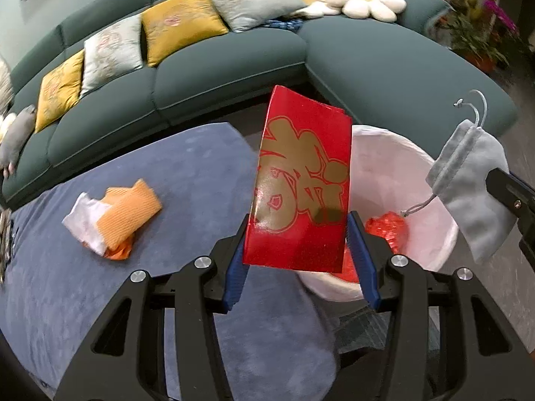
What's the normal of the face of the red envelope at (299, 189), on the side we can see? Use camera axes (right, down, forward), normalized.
[0.29, -0.11, -0.95]
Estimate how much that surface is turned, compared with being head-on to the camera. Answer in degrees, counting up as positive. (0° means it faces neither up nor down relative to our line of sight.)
10
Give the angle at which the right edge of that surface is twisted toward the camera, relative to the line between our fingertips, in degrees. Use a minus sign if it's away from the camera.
-24
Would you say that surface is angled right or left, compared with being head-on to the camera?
right
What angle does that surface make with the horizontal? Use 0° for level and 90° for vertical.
35°
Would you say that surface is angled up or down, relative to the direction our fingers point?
up
